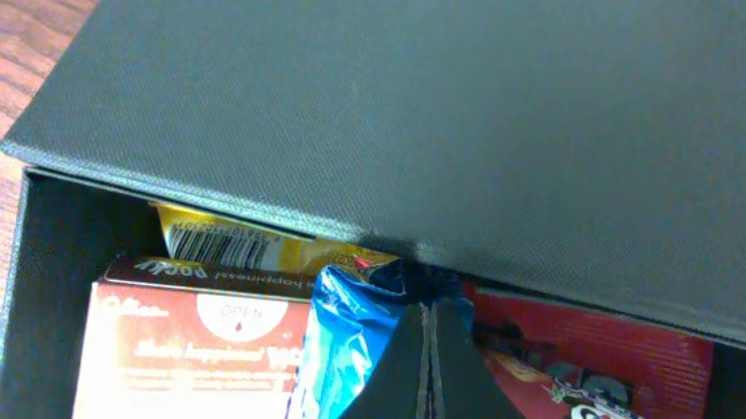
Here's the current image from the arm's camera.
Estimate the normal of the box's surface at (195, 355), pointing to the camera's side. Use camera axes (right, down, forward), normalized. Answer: x=0.07, y=0.19, z=-0.98
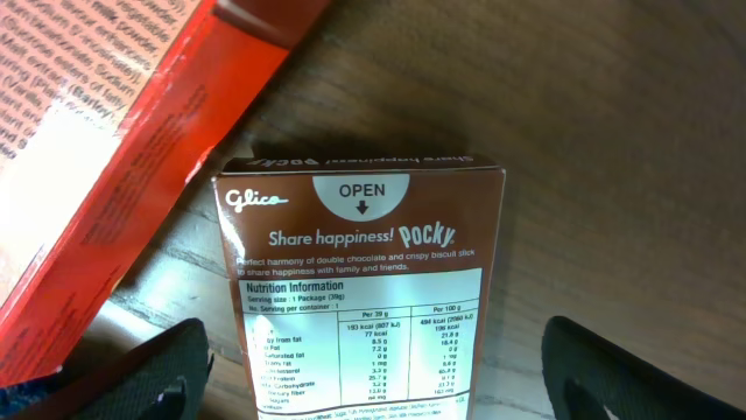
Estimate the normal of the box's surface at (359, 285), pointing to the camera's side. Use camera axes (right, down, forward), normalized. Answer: x=0.12, y=0.32, z=-0.94
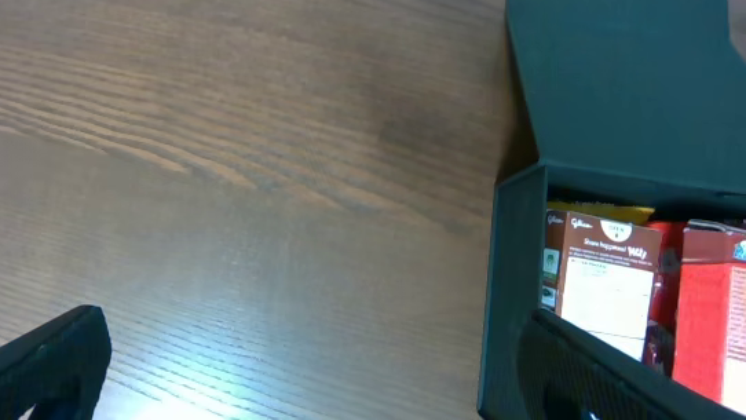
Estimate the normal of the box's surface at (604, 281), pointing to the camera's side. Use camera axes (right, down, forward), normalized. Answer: x=0.33, y=-0.02, z=-0.94
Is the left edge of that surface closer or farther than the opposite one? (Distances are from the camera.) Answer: Closer
